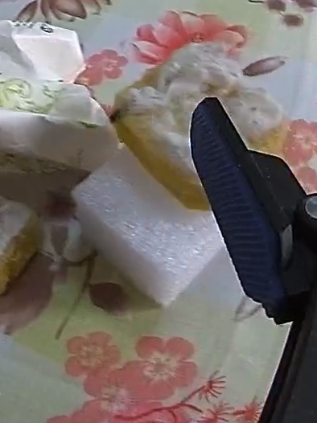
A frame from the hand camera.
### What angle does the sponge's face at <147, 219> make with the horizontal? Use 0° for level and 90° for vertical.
5 degrees

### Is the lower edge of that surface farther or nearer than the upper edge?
nearer

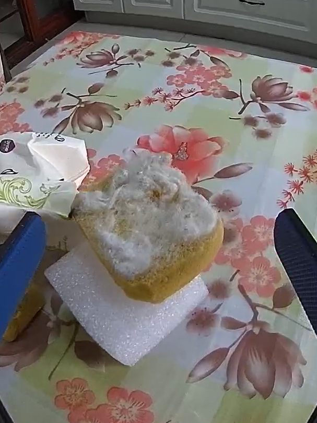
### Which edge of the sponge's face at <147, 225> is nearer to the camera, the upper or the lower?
the lower edge

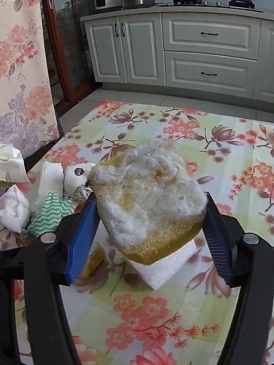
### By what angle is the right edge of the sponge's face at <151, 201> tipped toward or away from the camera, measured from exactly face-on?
6 degrees toward the camera

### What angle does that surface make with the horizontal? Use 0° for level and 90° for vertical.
14 degrees

